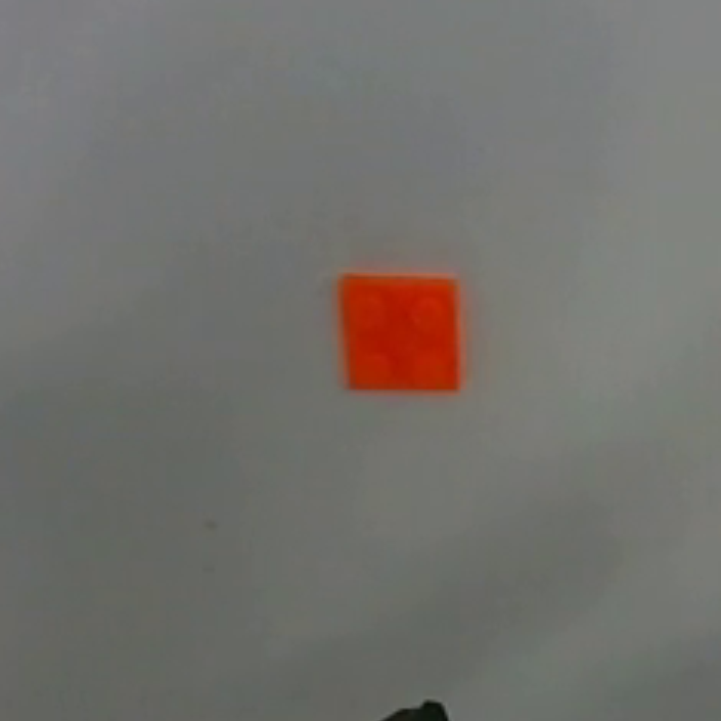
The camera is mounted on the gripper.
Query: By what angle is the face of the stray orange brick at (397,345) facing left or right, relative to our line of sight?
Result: 9° left
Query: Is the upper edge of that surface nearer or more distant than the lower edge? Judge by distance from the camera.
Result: Nearer
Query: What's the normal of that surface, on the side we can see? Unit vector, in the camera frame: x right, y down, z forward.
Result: (-0.17, 0.33, -0.93)
